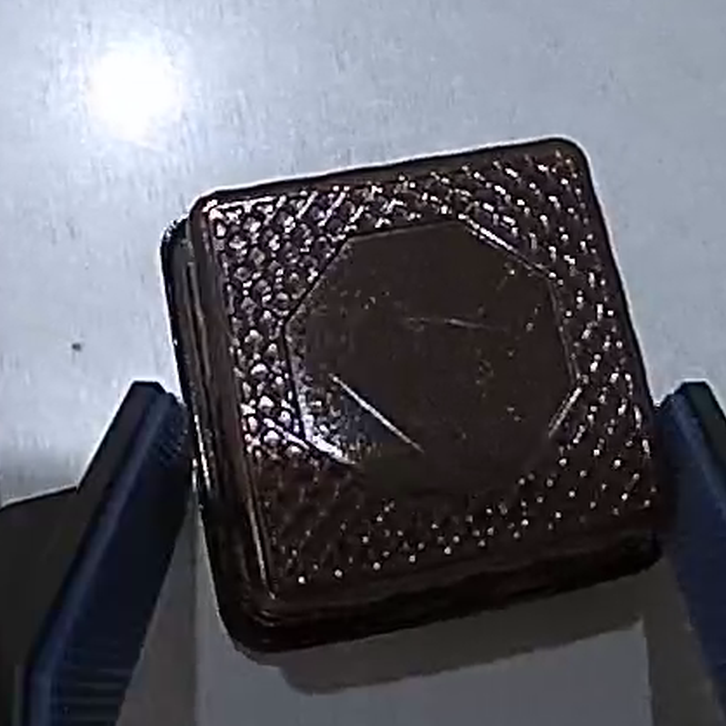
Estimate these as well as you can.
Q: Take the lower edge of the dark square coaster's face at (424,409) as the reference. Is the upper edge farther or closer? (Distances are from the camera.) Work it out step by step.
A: Normal (right, down, forward): [0.04, -0.21, -0.98]
Result: farther
